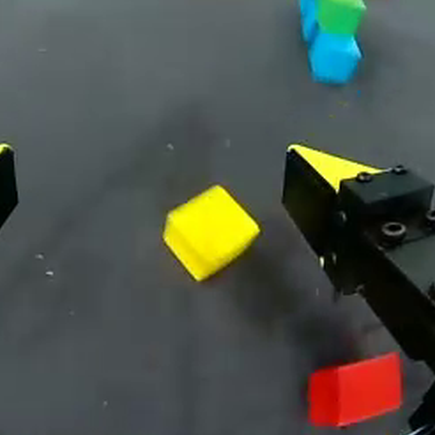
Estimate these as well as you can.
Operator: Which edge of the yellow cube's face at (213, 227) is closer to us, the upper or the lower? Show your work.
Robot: Normal (right, down, forward): (0.16, -0.35, -0.92)
Result: Lower
